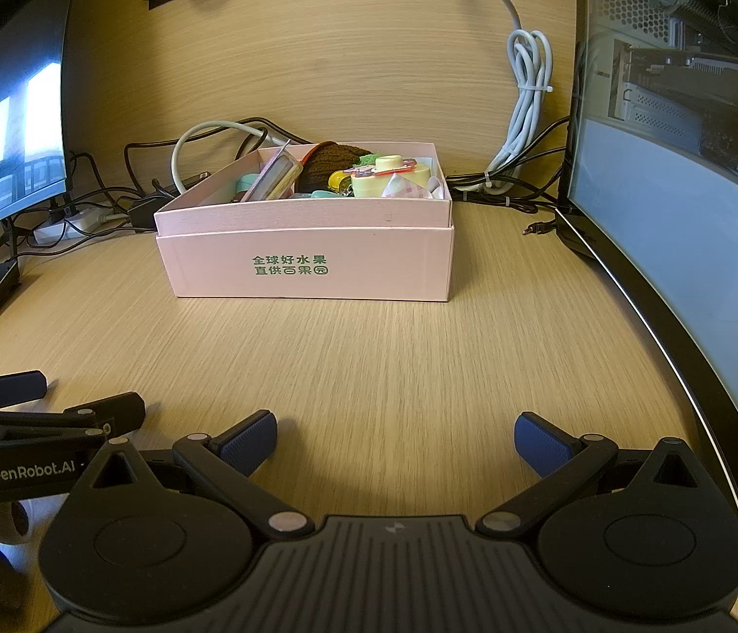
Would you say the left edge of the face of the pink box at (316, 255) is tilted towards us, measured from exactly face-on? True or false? false
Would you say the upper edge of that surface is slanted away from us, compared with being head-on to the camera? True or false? false
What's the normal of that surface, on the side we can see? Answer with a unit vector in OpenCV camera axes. [-0.09, 0.63, -0.77]
